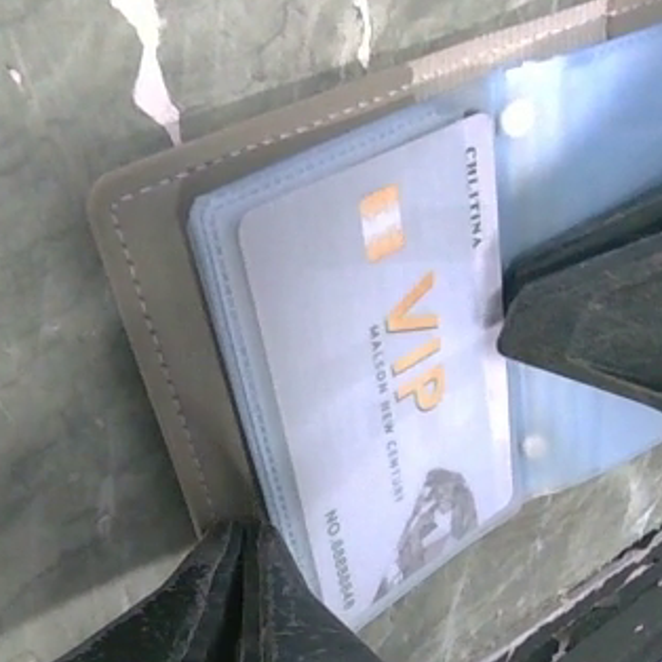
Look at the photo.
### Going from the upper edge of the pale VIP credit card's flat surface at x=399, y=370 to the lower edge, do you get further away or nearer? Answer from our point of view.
further away

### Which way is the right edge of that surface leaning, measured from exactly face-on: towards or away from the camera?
away from the camera

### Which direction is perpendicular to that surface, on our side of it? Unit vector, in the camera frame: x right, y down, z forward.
(0.58, 0.25, -0.77)

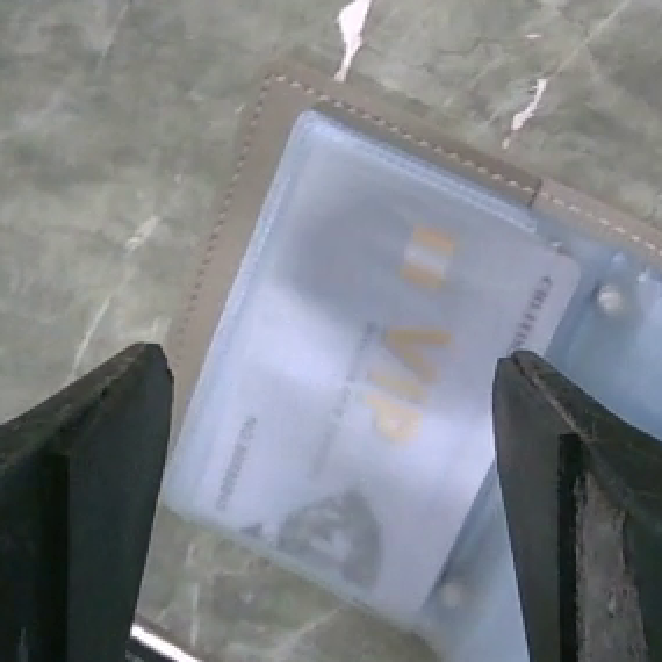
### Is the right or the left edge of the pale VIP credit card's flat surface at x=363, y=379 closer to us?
the right edge

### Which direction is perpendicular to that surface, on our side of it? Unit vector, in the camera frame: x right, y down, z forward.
(-0.32, 0.33, -0.89)

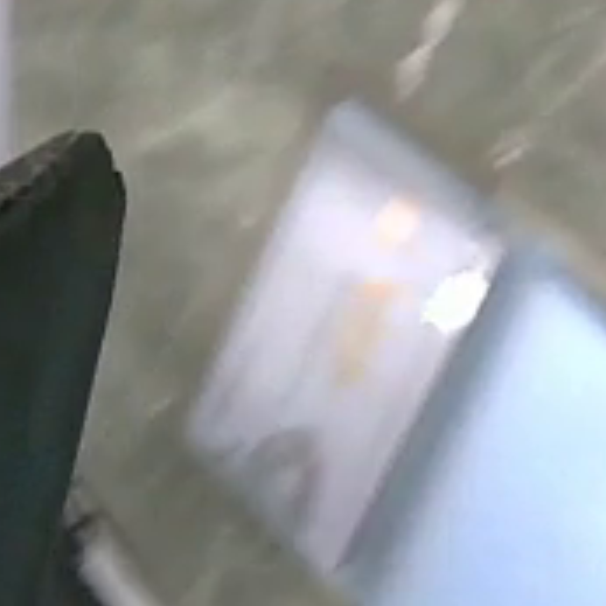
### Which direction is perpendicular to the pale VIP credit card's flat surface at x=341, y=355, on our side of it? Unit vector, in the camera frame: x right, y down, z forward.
(-0.71, -0.01, -0.70)

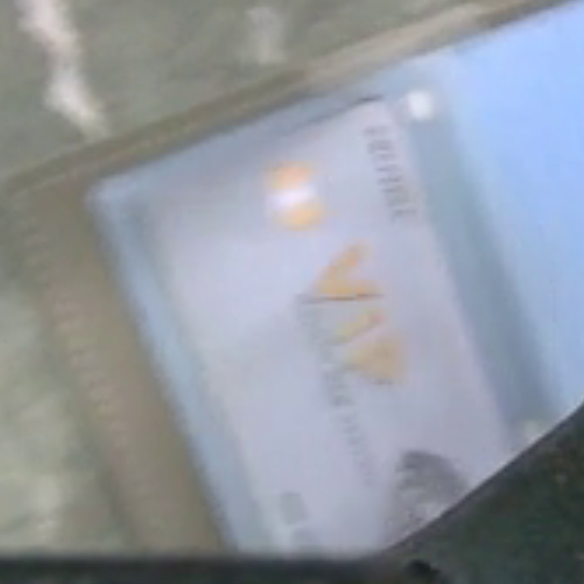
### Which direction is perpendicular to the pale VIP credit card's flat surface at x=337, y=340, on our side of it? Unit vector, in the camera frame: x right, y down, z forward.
(0.51, -0.01, -0.86)

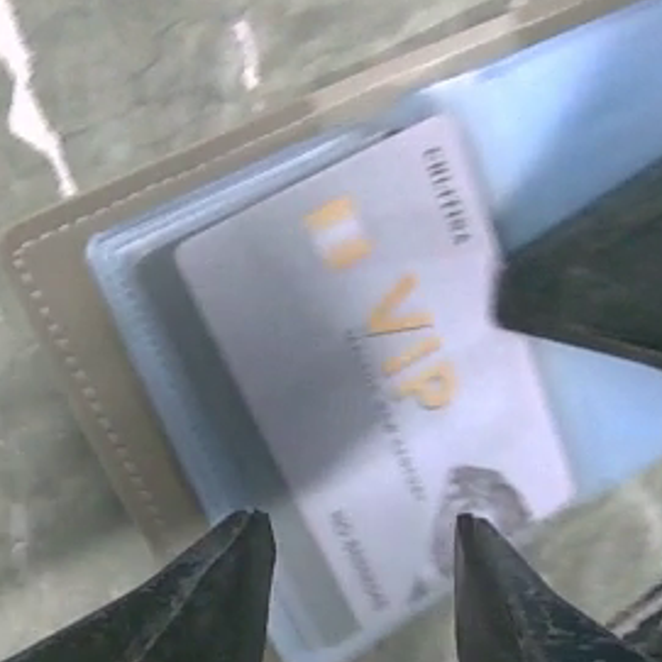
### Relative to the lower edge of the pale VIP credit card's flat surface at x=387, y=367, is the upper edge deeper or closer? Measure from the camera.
closer

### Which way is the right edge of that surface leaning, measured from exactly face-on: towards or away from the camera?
away from the camera

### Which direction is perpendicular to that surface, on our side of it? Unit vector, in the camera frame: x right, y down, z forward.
(0.39, 0.21, -0.90)

